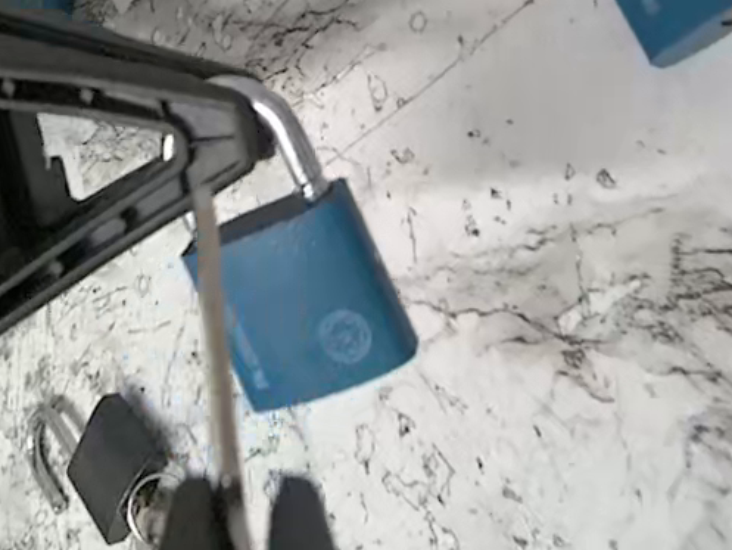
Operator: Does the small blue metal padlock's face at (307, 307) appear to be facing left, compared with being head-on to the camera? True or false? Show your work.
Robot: Normal (right, down, forward): [-0.16, 0.37, -0.91]
Result: True.
